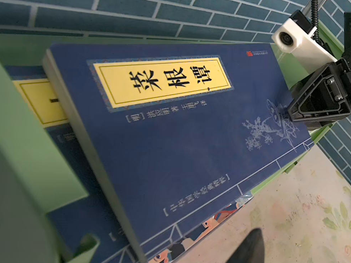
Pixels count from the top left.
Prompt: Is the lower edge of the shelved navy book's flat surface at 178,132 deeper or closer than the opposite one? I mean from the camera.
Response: Closer.

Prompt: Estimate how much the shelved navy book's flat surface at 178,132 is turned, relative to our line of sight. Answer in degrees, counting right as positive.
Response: 26

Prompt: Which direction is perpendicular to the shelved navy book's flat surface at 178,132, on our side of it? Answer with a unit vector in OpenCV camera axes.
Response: x=0.41, y=-0.37, z=-0.84

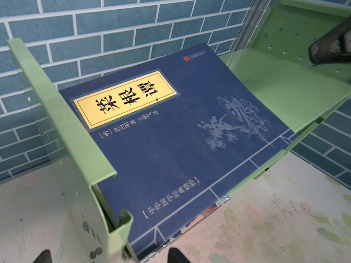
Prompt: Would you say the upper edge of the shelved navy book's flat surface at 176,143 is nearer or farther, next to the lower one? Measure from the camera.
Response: Farther.

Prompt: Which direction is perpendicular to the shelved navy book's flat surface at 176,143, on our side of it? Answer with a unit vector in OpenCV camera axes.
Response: x=0.43, y=-0.56, z=-0.71

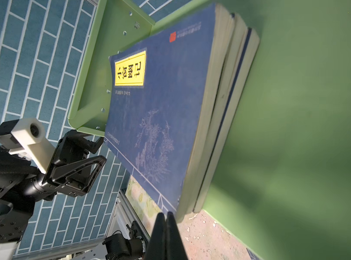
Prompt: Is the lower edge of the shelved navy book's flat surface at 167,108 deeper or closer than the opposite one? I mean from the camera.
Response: Closer.

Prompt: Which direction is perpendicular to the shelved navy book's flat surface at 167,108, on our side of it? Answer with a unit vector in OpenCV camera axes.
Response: x=-0.75, y=-0.07, z=-0.66

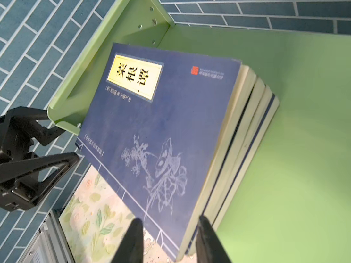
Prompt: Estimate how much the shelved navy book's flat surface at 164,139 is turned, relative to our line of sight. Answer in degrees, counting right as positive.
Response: -43

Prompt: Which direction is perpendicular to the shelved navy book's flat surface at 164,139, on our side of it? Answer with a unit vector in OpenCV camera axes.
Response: x=-0.64, y=-0.14, z=-0.76

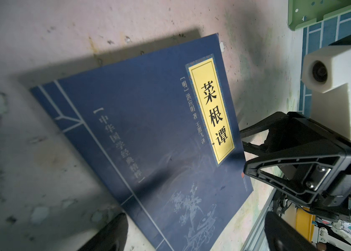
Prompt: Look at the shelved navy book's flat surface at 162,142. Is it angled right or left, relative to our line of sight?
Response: Right.

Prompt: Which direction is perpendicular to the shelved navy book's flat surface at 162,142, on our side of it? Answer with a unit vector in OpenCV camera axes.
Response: x=0.52, y=0.04, z=-0.86

